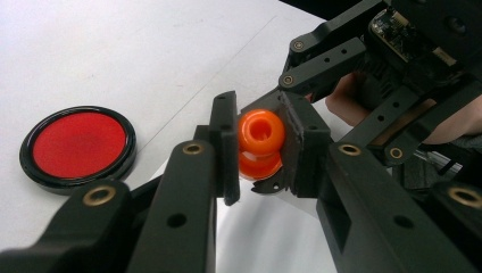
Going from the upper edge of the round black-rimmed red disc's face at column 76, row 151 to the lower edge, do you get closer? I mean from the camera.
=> Yes
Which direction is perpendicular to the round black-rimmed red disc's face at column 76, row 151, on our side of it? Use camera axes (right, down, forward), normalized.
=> (0.23, -0.61, -0.76)
